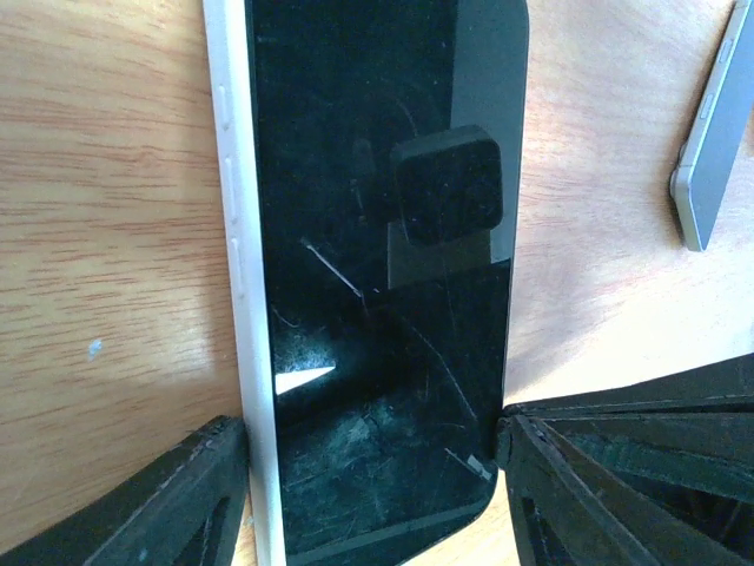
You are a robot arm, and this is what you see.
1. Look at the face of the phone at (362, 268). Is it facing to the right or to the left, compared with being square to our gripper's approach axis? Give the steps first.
Normal (right, down, forward): x=0.59, y=0.19, z=-0.78
Fingers: x=0.01, y=-0.44, z=0.90
Result: To the right.
